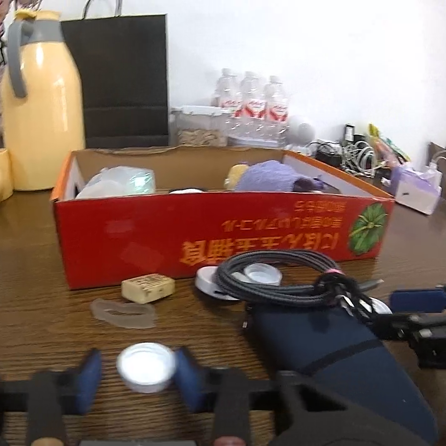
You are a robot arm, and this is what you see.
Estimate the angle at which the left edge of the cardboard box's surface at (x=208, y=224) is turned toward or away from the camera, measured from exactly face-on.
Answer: toward by 22 deg
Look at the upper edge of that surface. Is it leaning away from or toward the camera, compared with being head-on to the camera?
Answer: toward
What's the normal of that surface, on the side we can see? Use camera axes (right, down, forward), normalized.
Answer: (0.38, 0.43, -0.82)
